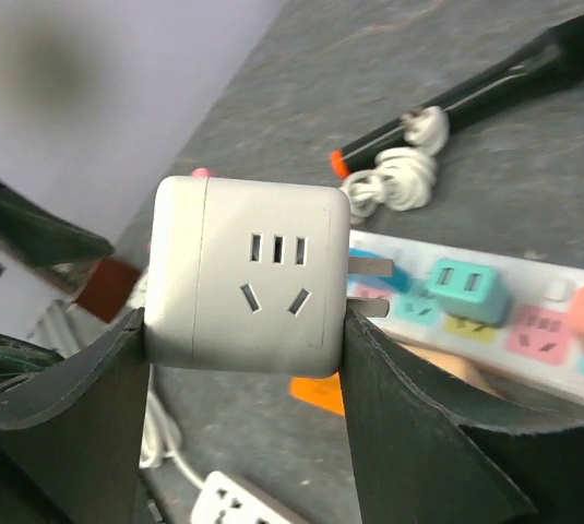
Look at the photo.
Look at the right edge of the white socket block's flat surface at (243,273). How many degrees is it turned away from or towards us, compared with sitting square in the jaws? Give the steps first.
Normal (right, down, forward): [0.08, -0.10, -0.99]
Line between the fingertips: [1.00, 0.00, 0.08]
Result: 0 degrees.
